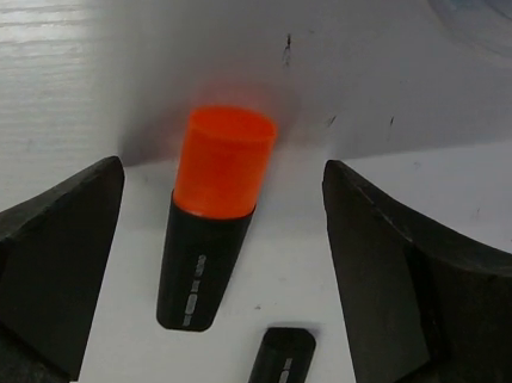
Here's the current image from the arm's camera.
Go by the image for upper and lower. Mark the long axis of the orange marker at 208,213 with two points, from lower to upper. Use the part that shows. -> 180,330 and 234,106
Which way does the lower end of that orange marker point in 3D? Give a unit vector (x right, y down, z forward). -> x=-0.22, y=0.72, z=0.66
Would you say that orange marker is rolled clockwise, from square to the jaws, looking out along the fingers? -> Yep.
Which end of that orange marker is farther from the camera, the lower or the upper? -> Lower.
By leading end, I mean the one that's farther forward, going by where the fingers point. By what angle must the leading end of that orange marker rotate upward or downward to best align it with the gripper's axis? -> Turn it down by 73 degrees.
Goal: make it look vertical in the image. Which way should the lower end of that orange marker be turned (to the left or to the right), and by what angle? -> Turn it right by 13 degrees.
